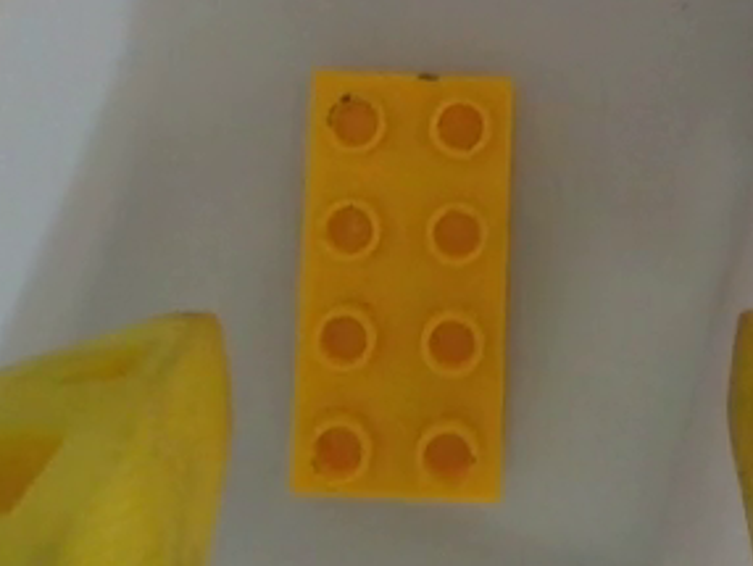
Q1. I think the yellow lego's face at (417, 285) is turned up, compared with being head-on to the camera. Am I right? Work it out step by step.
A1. Normal (right, down, forward): x=-0.10, y=0.14, z=-0.99
Result: nope

